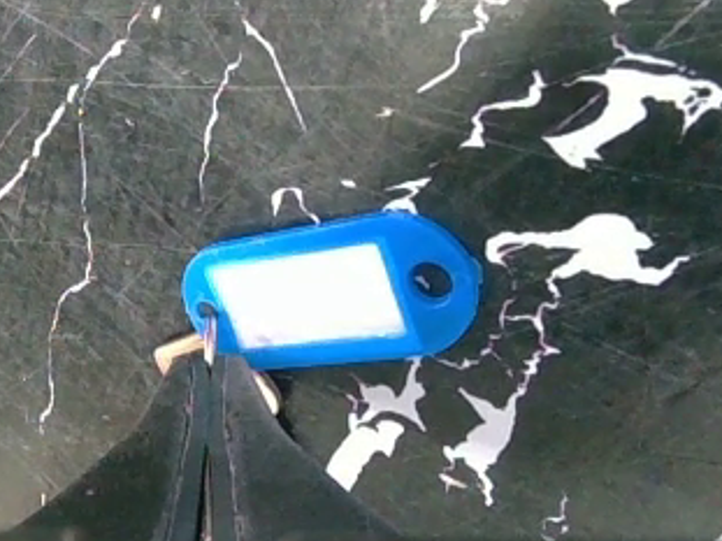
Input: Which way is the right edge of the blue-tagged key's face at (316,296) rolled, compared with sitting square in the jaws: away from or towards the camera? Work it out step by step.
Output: Normal (right, down, forward): [-0.41, 0.45, -0.79]
Line between the fingertips: [0.99, 0.00, 0.15]
Result: Towards the camera
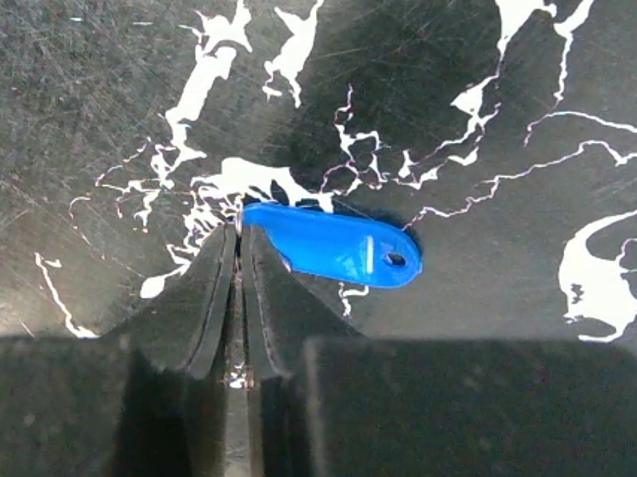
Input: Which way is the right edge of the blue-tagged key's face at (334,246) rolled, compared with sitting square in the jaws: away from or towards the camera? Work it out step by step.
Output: Normal (right, down, forward): [-0.25, 0.58, -0.77]
Line between the fingertips: [0.99, -0.01, 0.13]
Result: Towards the camera
